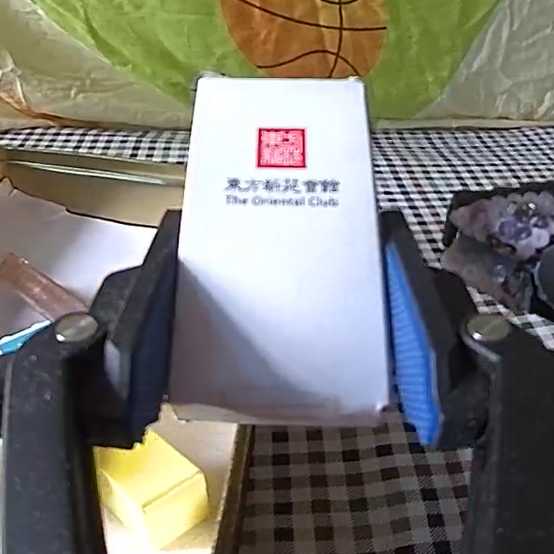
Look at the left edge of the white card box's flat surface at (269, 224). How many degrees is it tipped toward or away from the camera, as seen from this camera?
0 degrees
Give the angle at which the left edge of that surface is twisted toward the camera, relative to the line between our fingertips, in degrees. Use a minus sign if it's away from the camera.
1
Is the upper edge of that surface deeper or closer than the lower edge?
Deeper
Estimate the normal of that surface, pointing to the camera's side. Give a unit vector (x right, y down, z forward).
x=0.02, y=-0.29, z=-0.96
